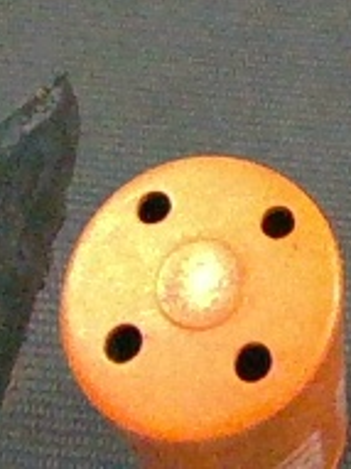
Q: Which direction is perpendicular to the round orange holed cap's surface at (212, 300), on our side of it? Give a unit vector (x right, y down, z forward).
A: x=-0.12, y=-0.42, z=-0.90
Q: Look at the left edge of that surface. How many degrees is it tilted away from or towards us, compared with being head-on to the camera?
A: Away from us by 6°.
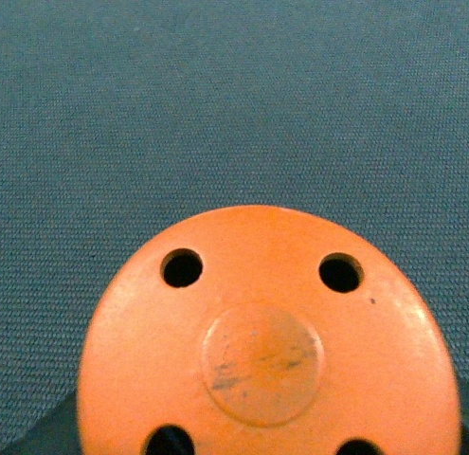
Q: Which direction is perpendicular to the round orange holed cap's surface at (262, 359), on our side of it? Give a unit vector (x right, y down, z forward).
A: x=0.00, y=-0.35, z=-0.94
